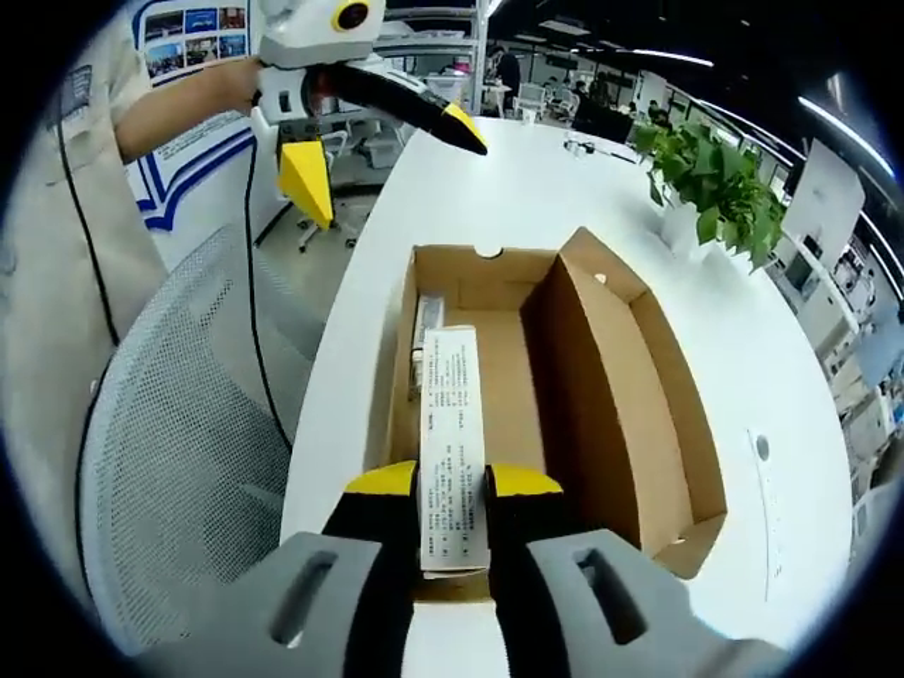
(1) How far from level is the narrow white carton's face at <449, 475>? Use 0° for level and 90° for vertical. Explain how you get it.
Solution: Normal (right, down, forward): x=-0.02, y=-0.60, z=-0.80
Up: x=0.03, y=-0.61, z=-0.79
Result: 3 deg
